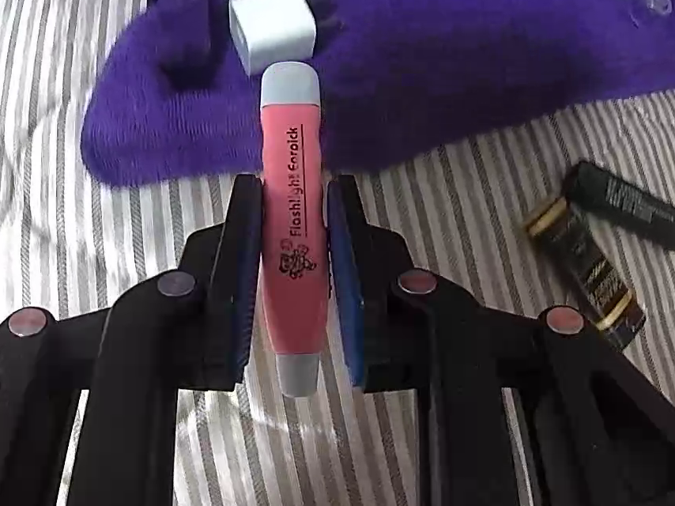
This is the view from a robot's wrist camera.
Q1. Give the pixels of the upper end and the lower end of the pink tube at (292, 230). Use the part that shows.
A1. (286, 62) and (298, 396)

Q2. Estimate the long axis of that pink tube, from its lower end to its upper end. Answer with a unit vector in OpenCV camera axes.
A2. (-0.05, -1.00, 0.02)

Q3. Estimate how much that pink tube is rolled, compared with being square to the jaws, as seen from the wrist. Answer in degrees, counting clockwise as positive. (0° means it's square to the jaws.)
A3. -3

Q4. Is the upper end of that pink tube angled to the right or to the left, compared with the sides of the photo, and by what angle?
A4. left by 2 deg

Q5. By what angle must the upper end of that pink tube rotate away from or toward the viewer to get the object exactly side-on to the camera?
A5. turn it toward the viewer by 5 deg

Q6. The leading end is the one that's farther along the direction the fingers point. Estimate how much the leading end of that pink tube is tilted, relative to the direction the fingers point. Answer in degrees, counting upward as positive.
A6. 51

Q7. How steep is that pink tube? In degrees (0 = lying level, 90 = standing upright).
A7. 8 deg

